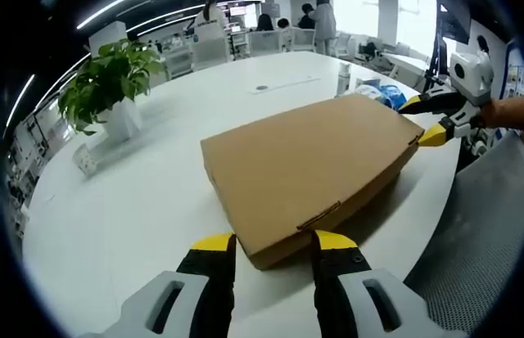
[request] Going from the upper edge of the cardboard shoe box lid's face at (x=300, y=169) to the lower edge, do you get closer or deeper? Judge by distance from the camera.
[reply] Closer.
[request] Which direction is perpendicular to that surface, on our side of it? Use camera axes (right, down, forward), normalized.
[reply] [-0.08, -0.66, -0.74]
